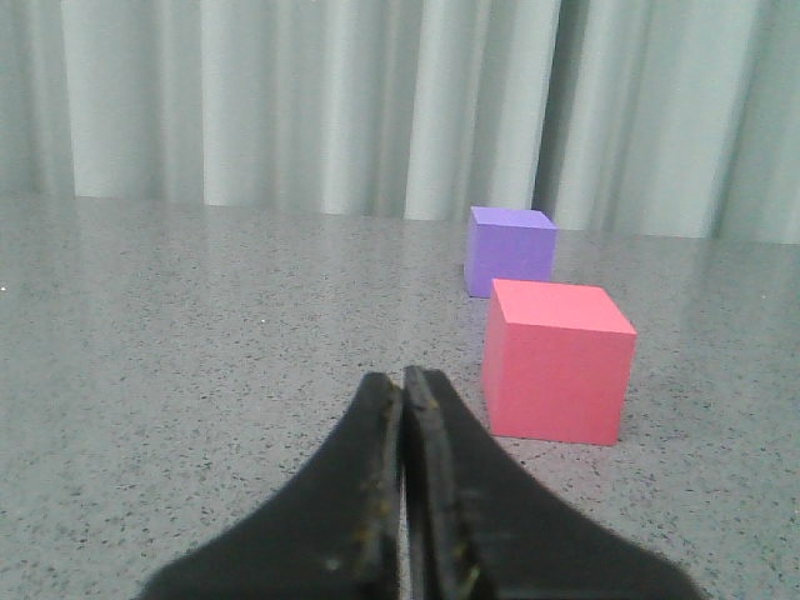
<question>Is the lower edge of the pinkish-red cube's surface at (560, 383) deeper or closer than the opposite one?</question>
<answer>deeper</answer>
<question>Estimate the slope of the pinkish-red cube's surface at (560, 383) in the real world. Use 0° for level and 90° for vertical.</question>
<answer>89°</answer>
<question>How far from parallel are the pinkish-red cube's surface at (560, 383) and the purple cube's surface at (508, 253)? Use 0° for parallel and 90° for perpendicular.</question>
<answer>4°</answer>
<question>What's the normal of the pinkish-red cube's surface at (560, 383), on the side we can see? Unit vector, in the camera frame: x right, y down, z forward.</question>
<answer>(-0.08, 0.37, -0.93)</answer>
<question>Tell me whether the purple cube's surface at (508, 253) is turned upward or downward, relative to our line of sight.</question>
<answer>downward</answer>
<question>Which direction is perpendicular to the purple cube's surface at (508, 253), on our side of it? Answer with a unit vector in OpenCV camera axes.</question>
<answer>(-0.02, 0.41, -0.91)</answer>
